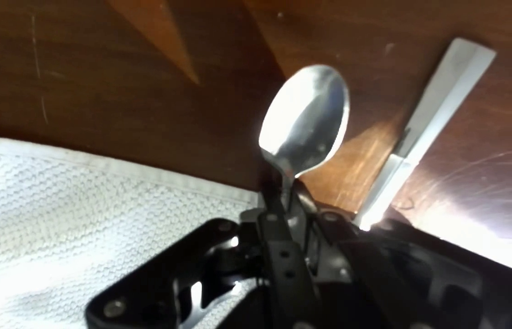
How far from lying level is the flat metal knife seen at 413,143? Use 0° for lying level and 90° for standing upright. 3°.
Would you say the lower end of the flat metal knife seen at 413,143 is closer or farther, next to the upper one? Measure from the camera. Farther.
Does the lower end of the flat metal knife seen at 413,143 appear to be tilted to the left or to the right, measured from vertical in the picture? Left.
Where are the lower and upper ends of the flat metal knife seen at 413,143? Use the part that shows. 360,228 and 476,42
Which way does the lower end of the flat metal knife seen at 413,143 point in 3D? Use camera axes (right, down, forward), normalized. [-0.27, 0.81, 0.52]
